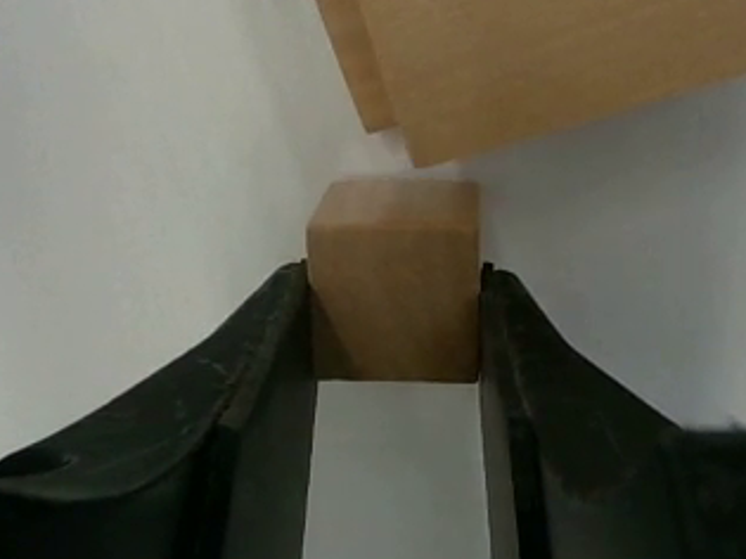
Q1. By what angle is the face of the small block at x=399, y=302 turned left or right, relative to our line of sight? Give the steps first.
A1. Normal (right, down, forward): [-0.13, 0.39, -0.91]
Result: 7 deg left

